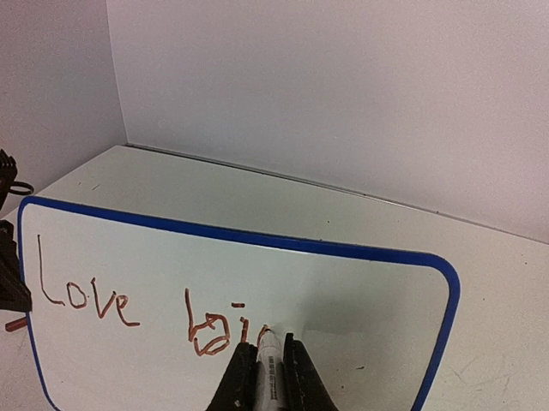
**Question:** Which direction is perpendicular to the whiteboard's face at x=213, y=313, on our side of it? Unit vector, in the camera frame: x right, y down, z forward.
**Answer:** x=-0.18, y=0.03, z=-0.98

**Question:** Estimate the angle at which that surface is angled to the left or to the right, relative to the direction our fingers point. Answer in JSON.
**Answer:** {"direction": "left", "degrees": 13}

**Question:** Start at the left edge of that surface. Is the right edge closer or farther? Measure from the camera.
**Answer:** Closer.

